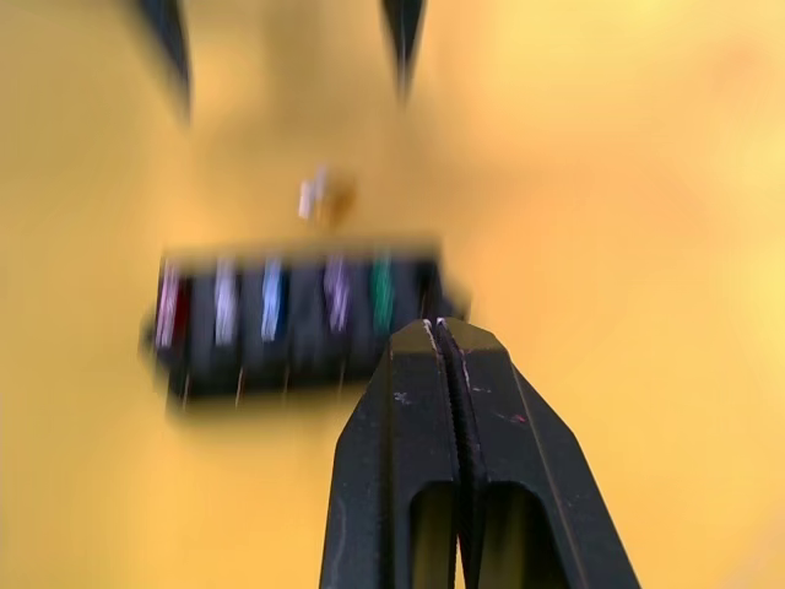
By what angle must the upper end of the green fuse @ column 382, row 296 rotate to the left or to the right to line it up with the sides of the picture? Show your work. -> Ends: upper column 381, row 259; lower column 383, row 333
Result: Turn it 2° right
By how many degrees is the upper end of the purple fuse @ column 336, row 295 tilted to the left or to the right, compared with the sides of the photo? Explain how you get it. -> Ends: upper column 335, row 258; lower column 338, row 332
Result: 3° left
